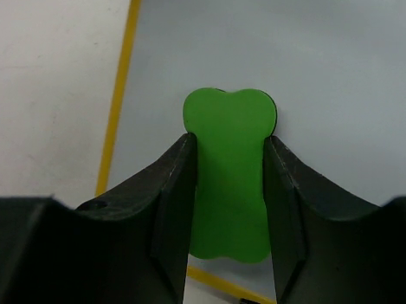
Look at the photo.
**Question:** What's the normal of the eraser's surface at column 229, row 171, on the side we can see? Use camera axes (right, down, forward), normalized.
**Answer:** [-0.17, 0.07, -0.98]

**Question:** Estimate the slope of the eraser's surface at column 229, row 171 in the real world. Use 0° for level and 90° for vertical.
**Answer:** 26°

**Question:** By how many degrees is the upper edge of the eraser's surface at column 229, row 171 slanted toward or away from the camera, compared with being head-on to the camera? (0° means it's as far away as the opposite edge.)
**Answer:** toward the camera by 7°

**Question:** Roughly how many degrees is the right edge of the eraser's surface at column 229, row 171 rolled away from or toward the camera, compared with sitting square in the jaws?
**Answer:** toward the camera by 5°

